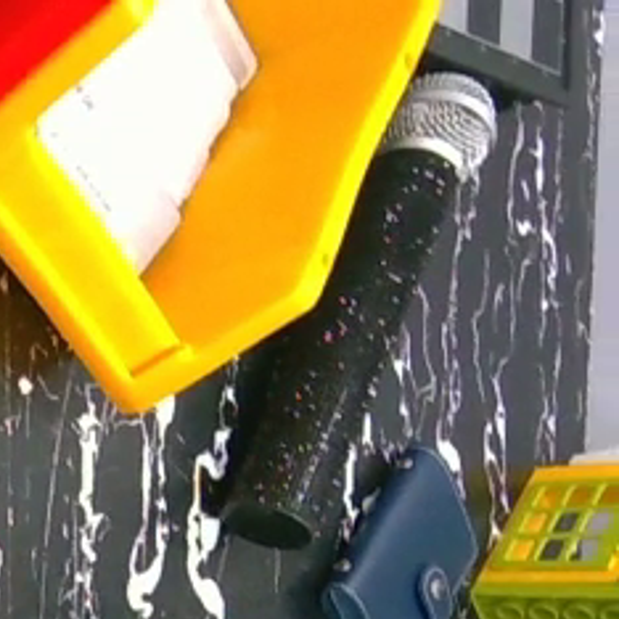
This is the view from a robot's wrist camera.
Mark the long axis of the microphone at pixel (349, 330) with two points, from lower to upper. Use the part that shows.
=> (257, 543) and (460, 75)
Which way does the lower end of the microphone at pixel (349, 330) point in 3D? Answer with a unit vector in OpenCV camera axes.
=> x=-0.27, y=0.75, z=-0.60
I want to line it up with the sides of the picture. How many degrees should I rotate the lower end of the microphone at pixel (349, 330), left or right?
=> Turn it right by 23°
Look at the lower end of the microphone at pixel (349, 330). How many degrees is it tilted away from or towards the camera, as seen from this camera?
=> Towards by 38°
